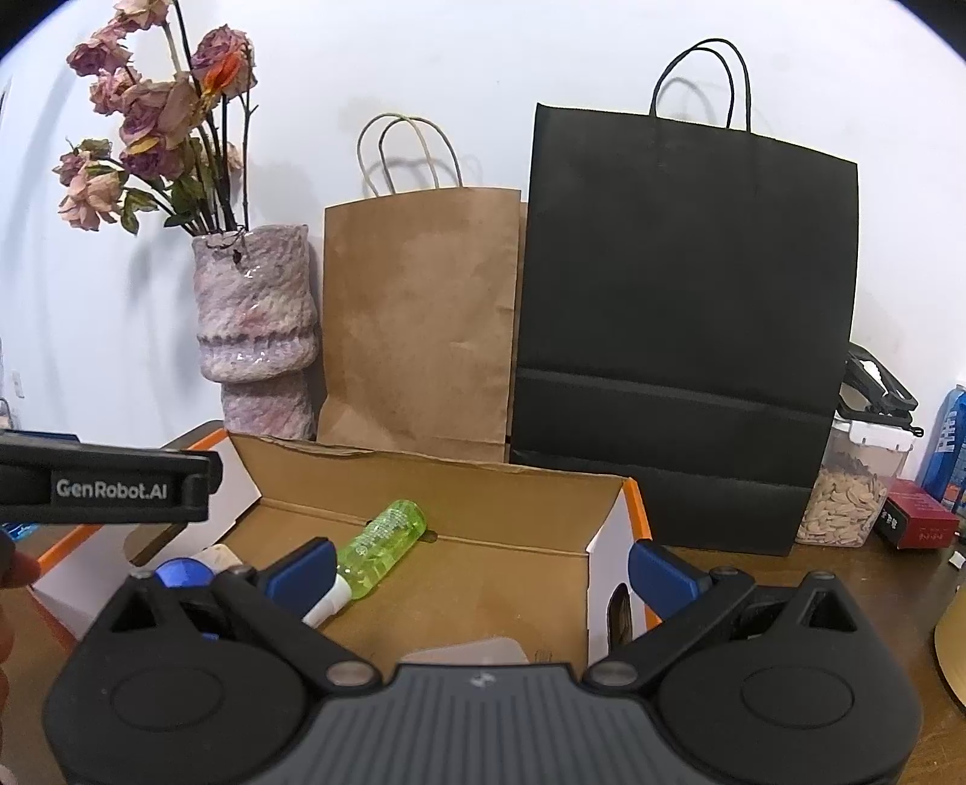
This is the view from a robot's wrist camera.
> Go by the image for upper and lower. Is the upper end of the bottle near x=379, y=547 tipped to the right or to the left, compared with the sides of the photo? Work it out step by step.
Ends: upper x=414, y=503; lower x=344, y=592
Result: right
